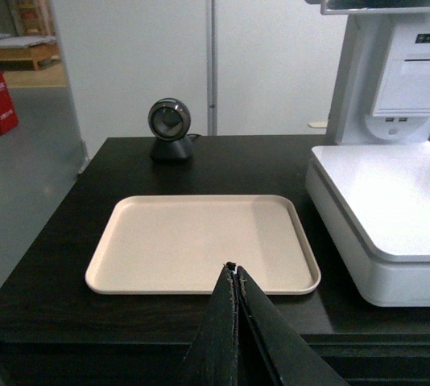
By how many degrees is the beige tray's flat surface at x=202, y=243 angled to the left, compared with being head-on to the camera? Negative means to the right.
4

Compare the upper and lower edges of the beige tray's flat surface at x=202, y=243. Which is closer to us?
the lower edge

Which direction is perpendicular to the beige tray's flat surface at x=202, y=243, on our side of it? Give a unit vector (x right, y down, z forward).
[-0.02, -0.86, -0.51]

